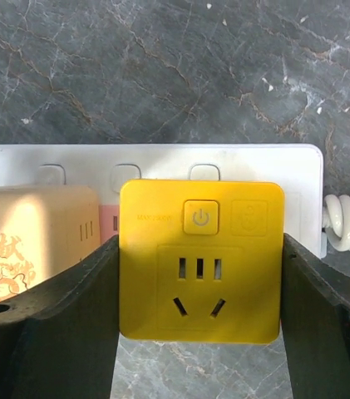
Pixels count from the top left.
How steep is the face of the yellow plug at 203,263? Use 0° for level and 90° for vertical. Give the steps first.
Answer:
Normal (right, down, forward): [-0.11, 0.04, -0.99]
Up: [-0.16, 0.05, -0.99]
Result: 3°
